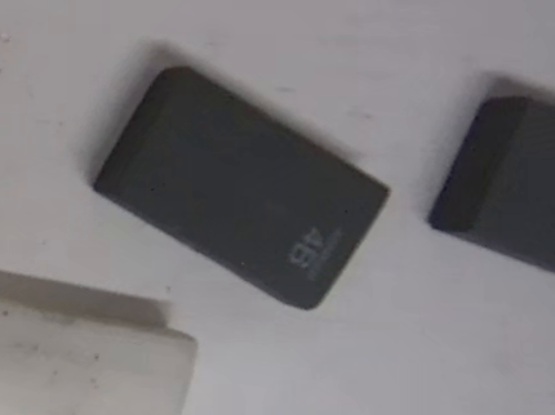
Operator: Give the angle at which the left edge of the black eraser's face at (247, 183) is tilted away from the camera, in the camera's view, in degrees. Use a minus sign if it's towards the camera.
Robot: -33
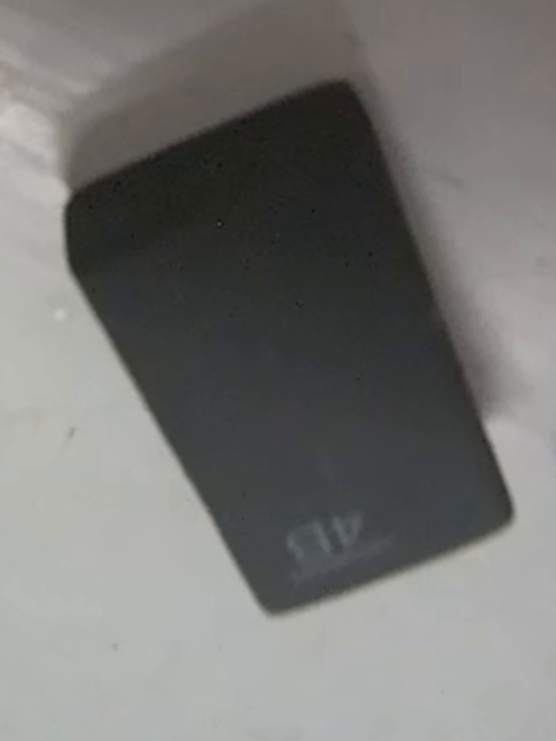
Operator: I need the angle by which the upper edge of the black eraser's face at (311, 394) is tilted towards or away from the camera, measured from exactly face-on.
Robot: 46° towards
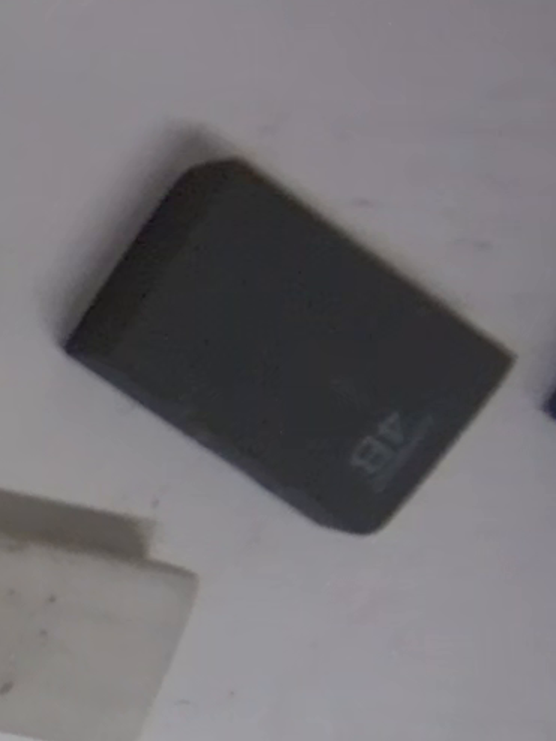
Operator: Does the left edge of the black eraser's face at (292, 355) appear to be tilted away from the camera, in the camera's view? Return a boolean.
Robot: False
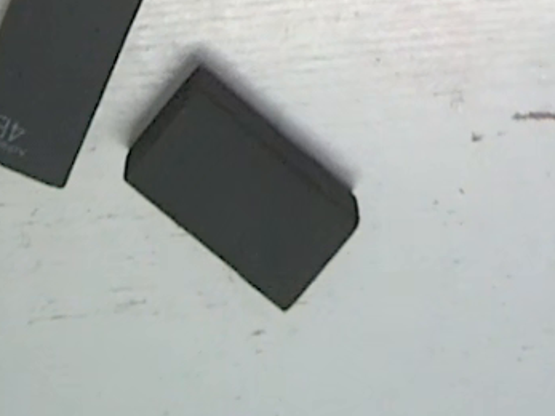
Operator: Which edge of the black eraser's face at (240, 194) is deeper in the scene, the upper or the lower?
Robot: Lower
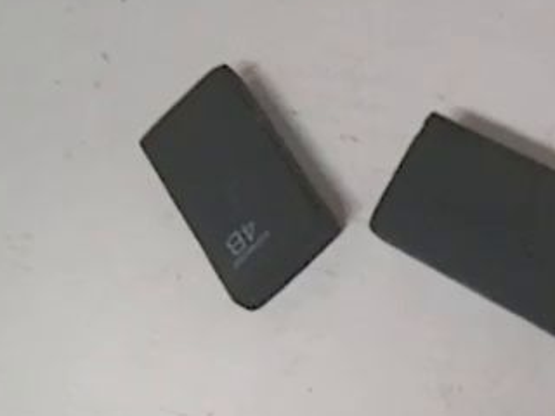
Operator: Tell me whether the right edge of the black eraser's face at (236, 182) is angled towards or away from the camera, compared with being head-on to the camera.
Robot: Towards
